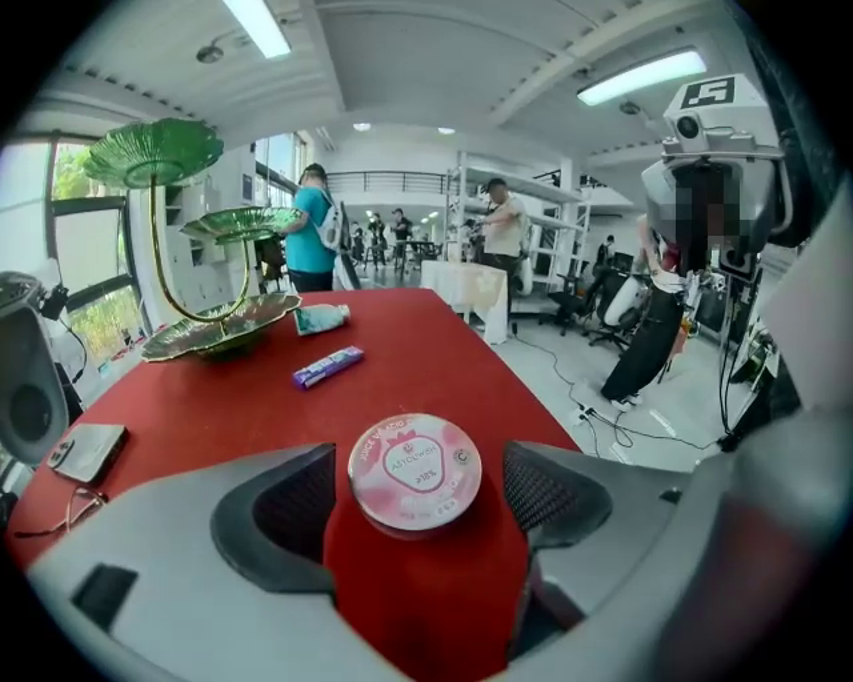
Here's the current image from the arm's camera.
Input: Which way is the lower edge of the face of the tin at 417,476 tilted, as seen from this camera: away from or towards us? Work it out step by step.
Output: Normal (right, down, forward): [0.03, -0.86, -0.51]
Result: towards us
